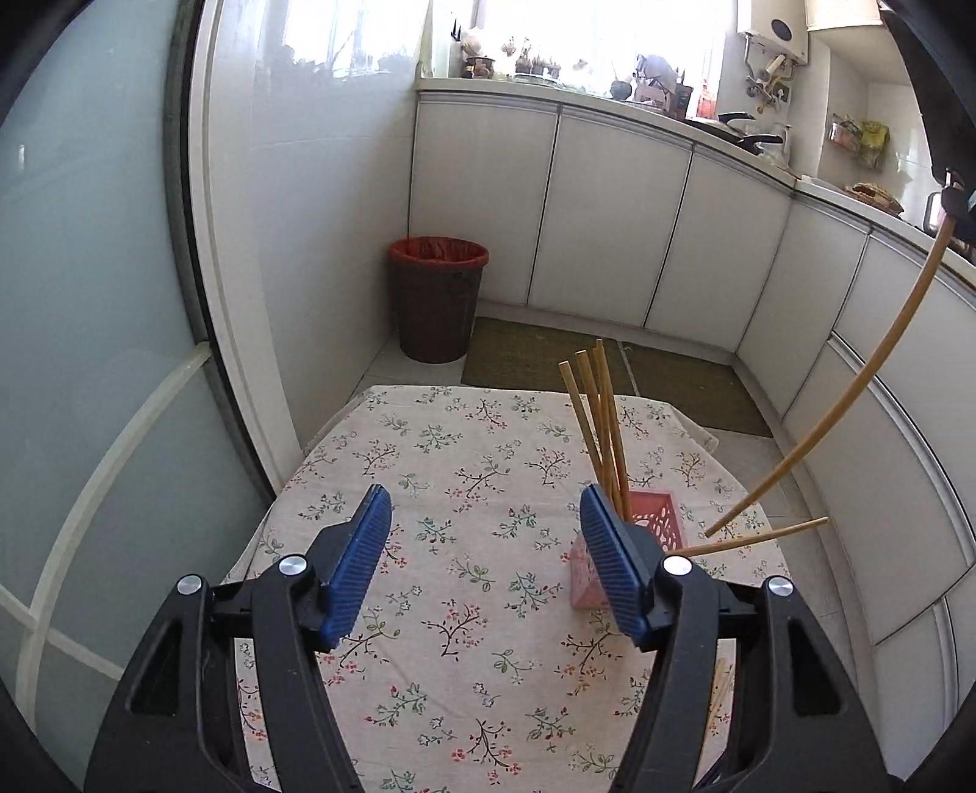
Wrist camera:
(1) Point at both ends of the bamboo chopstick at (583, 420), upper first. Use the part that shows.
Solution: (563, 361) and (601, 479)
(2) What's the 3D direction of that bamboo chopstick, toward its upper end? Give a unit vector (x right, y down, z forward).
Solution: x=-0.35, y=-0.94, z=-0.07
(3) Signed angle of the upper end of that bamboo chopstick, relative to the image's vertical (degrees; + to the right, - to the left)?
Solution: -18
